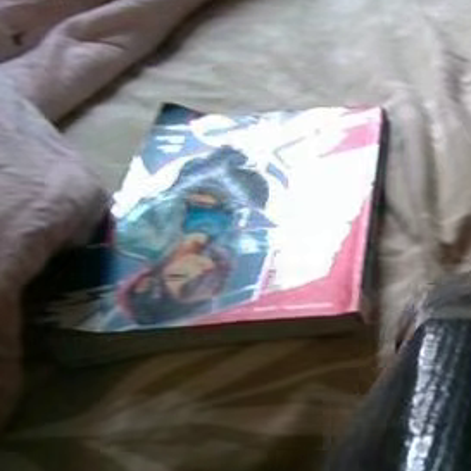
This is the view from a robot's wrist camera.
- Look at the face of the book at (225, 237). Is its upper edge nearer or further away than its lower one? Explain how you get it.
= Normal (right, down, forward): [-0.25, -0.78, -0.57]
Result: Further away
